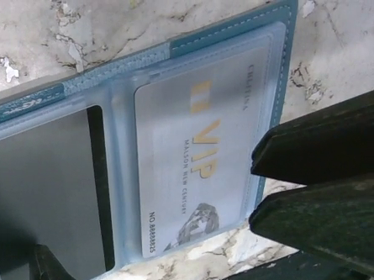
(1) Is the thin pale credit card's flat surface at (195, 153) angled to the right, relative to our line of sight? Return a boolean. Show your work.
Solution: Normal (right, down, forward): (0.62, 0.36, -0.69)
Result: True
